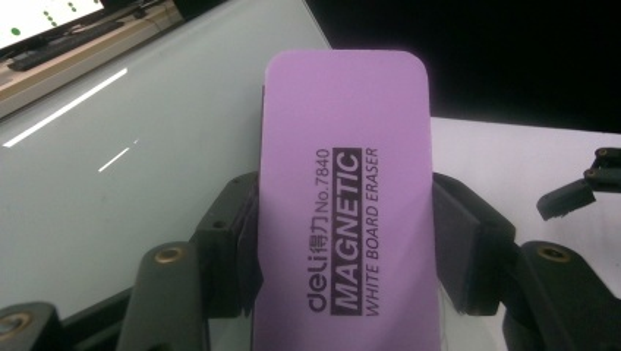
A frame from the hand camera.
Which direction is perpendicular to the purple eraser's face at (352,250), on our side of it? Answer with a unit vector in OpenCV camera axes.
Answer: [0.03, -0.05, -1.00]
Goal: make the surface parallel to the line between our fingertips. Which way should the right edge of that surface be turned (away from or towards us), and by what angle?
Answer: Turn it towards us by 2 degrees
